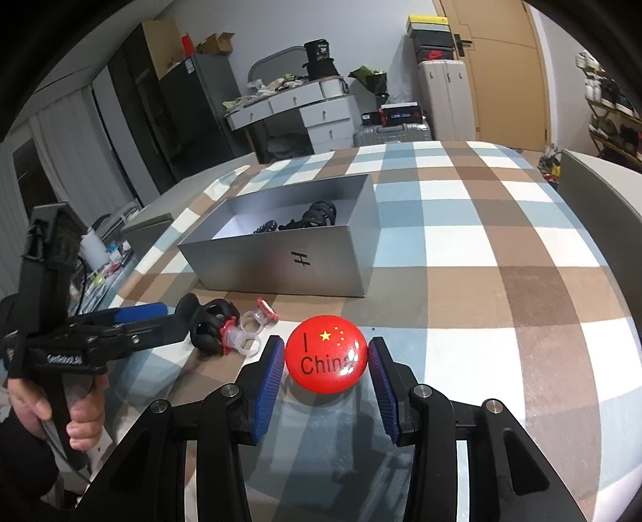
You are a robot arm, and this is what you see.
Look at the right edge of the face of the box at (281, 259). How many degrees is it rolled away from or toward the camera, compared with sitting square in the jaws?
Toward by 17°

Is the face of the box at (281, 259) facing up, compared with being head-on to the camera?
Nope

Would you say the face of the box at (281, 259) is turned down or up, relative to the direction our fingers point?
Down

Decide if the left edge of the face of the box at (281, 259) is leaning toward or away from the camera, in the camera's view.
Away

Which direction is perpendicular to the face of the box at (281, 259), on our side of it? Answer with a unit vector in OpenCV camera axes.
[-0.30, 0.64, -0.71]

